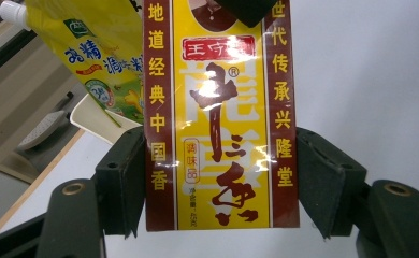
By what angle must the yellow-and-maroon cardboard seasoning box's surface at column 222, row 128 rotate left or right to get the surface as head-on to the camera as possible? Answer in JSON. {"turn": "left", "degrees": 7}
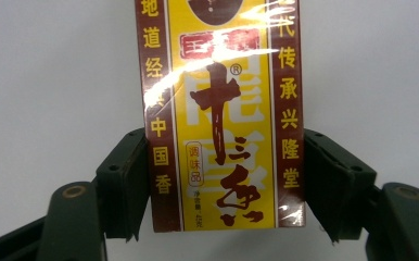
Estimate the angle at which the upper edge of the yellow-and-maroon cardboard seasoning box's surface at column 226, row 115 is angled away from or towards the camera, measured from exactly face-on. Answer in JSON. {"direction": "towards", "degrees": 4}
